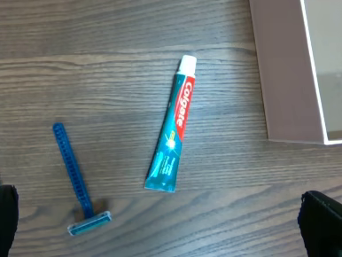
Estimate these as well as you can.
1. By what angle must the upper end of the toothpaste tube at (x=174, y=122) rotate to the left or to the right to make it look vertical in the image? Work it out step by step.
Ends: upper (x=190, y=56); lower (x=158, y=191)
Result: Turn it 13 degrees left.
